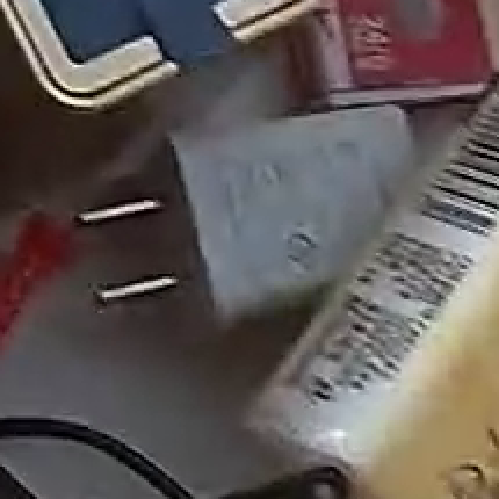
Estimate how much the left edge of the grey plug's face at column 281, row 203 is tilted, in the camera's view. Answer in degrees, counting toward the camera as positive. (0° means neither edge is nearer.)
24
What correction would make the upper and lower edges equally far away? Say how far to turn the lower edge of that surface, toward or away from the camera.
Turn it away from the camera by 16°.
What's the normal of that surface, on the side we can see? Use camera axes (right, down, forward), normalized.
x=0.37, y=-0.23, z=-0.90
